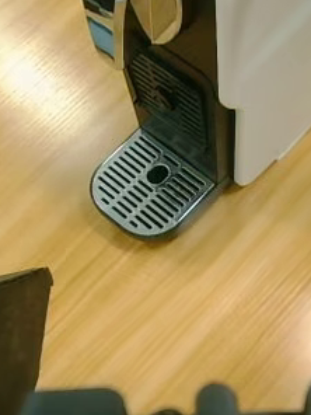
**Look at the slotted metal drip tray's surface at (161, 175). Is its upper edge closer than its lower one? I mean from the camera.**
no

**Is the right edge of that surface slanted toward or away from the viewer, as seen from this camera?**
toward

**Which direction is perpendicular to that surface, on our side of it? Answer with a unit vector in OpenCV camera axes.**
x=-0.14, y=-0.48, z=-0.87

